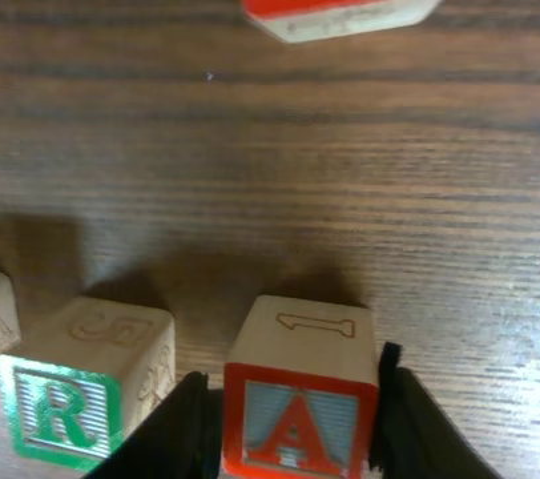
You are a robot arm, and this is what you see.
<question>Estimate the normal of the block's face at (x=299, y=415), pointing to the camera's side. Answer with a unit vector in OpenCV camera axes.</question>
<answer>[-0.18, 0.17, -0.97]</answer>
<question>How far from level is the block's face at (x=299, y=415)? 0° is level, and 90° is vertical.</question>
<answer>9 degrees</answer>
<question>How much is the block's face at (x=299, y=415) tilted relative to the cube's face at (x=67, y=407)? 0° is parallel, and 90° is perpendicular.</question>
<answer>7 degrees</answer>
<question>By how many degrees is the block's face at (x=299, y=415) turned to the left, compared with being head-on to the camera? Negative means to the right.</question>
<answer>8</answer>
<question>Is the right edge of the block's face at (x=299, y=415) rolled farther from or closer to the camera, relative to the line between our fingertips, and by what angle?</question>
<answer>Closer by 10 degrees</answer>
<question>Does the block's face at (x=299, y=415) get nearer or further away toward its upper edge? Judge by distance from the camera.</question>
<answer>Nearer</answer>
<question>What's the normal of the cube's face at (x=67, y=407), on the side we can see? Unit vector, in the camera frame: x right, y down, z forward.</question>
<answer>[-0.18, 0.29, -0.94]</answer>
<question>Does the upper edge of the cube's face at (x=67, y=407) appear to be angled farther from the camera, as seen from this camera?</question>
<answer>No</answer>
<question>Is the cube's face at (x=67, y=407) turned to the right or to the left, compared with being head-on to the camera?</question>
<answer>Left</answer>
